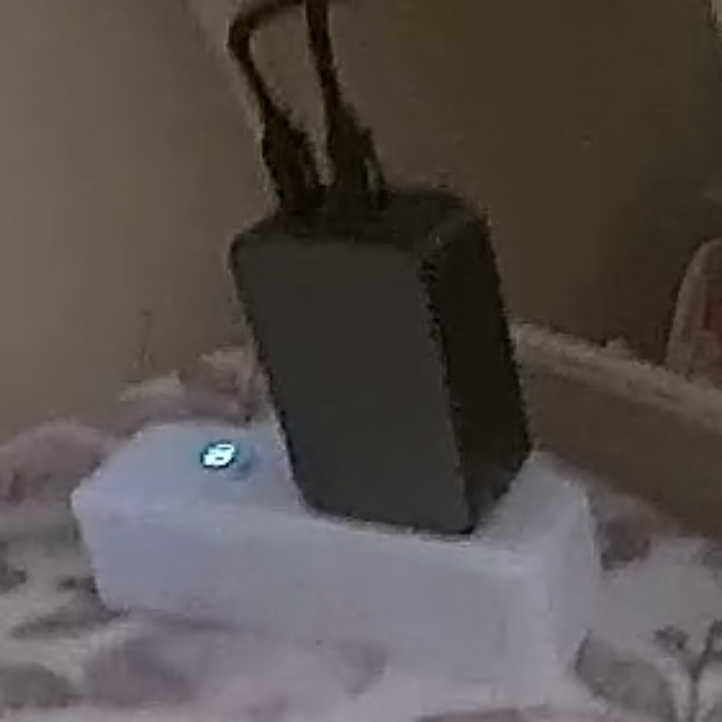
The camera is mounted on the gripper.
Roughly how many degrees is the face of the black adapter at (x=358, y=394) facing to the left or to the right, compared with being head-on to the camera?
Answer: 21° left
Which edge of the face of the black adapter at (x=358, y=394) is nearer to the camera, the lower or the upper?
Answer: upper
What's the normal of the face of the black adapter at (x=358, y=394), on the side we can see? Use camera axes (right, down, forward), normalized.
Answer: [-0.32, 0.45, -0.83]
